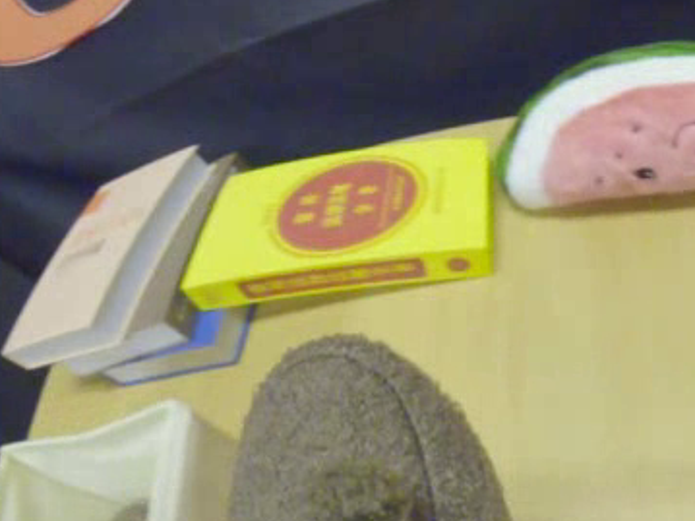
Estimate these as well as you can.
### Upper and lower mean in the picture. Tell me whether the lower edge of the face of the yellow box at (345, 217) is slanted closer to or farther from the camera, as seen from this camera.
closer to the camera

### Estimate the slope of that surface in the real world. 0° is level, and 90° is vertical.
10°

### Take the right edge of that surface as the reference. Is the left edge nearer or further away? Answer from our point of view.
further away

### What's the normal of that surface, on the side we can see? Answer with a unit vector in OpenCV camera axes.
x=-0.31, y=-0.64, z=-0.70

